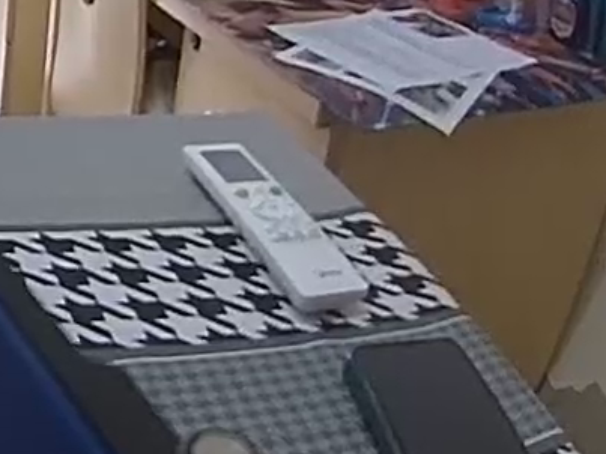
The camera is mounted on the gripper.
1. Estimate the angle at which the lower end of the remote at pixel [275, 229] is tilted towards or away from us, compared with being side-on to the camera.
49 degrees towards us
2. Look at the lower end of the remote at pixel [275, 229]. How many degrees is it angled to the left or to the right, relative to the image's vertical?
37 degrees to the right
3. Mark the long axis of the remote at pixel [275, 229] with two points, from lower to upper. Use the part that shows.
[346, 328] and [199, 133]
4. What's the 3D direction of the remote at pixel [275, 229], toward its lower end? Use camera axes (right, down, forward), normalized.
[0.47, 0.50, -0.73]
